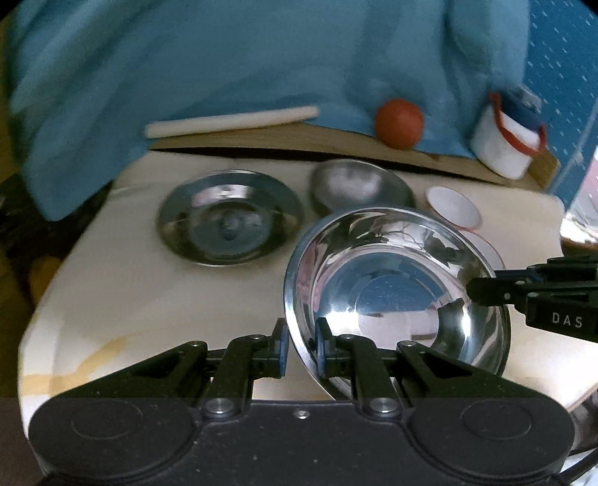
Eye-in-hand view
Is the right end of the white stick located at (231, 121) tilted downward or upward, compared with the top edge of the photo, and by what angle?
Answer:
7 deg up
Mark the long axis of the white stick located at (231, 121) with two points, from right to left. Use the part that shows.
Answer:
(319, 115) and (145, 136)
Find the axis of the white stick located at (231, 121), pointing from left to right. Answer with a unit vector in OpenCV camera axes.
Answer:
(0.94, -0.18, 0.30)
